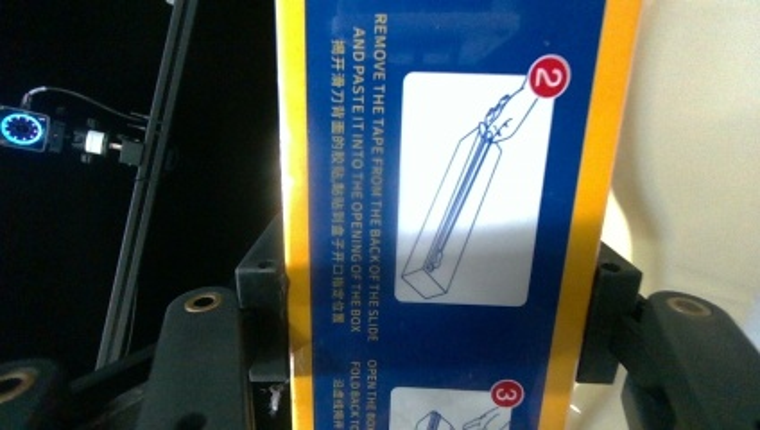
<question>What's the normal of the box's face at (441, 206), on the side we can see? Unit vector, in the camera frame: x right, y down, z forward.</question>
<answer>(-0.04, 0.24, -0.97)</answer>
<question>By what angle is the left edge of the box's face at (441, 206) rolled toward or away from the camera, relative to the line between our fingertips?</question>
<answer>Away from the camera by 3 degrees.</answer>
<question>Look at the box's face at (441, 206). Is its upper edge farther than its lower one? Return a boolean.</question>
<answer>False</answer>
